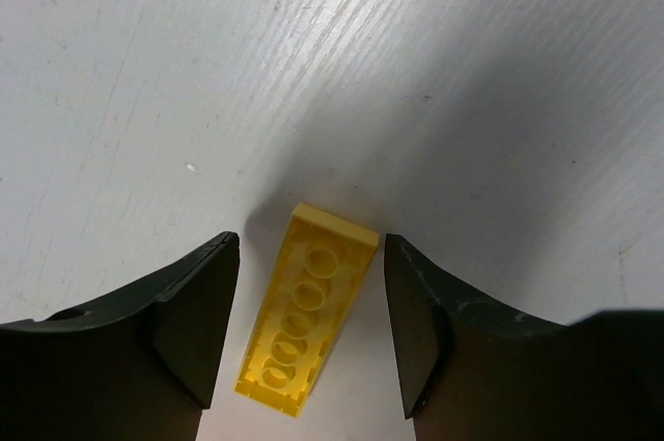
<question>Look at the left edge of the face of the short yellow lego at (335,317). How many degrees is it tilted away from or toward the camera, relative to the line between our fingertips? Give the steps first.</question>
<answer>Normal (right, down, forward): (-0.18, 0.47, -0.87)
Line between the fingertips: (1.00, 0.00, 0.01)
Result: 11 degrees away</answer>
